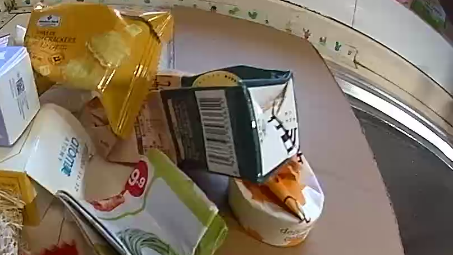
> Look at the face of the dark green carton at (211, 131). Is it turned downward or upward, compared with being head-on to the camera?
Down
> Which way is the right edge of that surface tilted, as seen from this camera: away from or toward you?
Toward
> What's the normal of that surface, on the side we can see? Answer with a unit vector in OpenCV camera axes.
x=-0.68, y=0.18, z=-0.71
